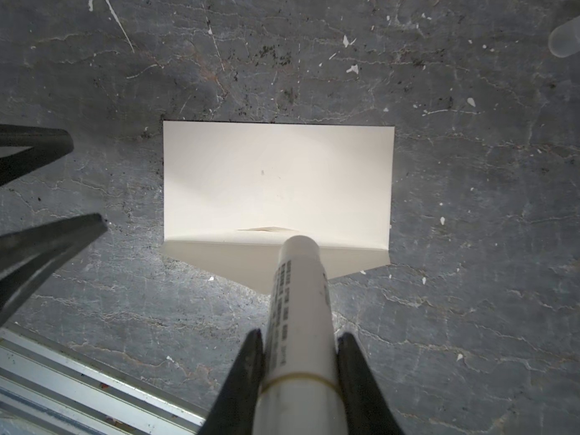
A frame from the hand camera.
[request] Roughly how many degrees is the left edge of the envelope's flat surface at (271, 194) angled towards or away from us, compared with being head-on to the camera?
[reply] 9° away
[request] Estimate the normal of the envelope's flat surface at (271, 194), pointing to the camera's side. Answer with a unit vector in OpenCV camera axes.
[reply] x=-0.09, y=0.18, z=-0.98
